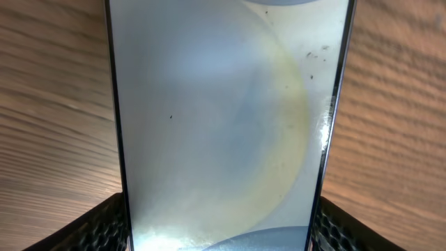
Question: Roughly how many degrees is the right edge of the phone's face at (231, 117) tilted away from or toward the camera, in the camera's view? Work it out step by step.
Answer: Normal (right, down, forward): (0.01, 0.32, -0.95)
Result: Away by 3°

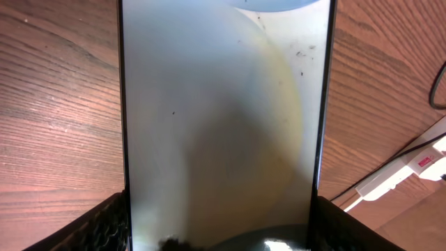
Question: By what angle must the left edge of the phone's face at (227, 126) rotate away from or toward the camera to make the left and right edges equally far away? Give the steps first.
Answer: Normal (right, down, forward): (0.01, 0.21, -0.98)
Result: Turn it away from the camera by 2°

